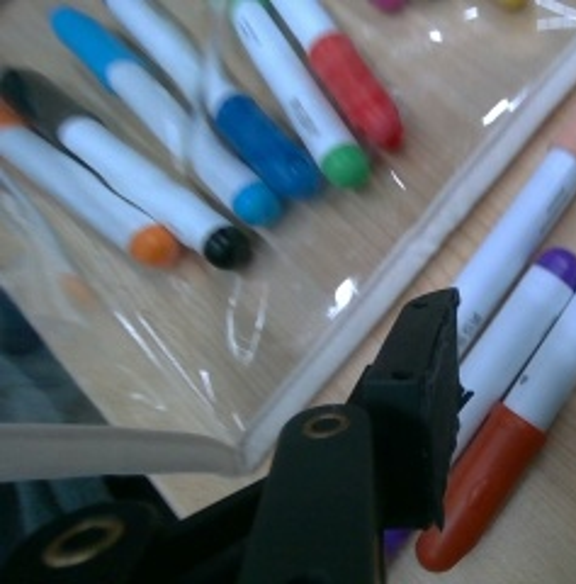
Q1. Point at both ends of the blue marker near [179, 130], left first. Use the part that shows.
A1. [56, 10] and [272, 222]

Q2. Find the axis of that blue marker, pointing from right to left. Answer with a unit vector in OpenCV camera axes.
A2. [-0.57, -0.64, 0.52]

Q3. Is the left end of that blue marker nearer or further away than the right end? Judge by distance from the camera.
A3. Further away.

